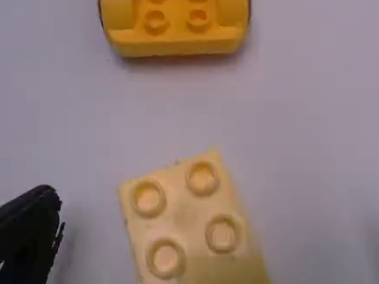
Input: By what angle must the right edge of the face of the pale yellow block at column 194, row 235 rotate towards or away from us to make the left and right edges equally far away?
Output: 0°.
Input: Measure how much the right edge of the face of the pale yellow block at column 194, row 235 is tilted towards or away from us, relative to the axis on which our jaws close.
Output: Away by 5°.
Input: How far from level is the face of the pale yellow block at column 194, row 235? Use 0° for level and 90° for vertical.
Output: 2°.
